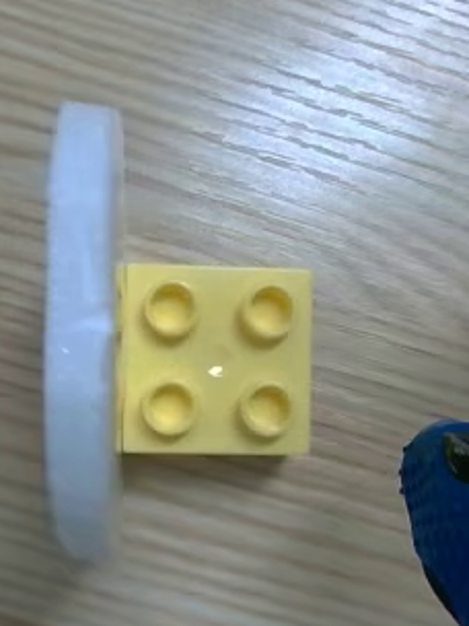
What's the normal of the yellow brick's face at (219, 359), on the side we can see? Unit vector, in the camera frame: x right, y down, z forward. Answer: (0.10, -0.11, -0.99)
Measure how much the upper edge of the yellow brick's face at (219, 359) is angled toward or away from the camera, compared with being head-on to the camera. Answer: Away from the camera by 3 deg
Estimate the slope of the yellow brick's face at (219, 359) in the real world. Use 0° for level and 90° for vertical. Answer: 2 deg
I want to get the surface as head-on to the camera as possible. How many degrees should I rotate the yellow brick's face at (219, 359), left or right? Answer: Turn it left by 5 deg
